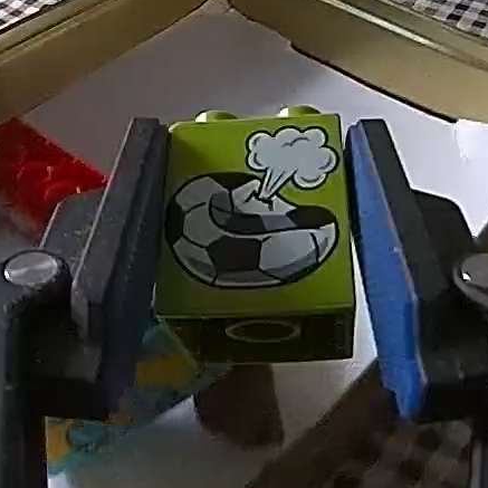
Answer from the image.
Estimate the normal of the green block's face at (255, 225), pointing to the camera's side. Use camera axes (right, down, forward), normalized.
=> (-0.11, -0.35, -0.93)
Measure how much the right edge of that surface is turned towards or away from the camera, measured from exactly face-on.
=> 6 degrees towards the camera
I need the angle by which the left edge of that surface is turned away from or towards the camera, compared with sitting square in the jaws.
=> 6 degrees away from the camera
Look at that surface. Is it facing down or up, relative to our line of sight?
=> Up
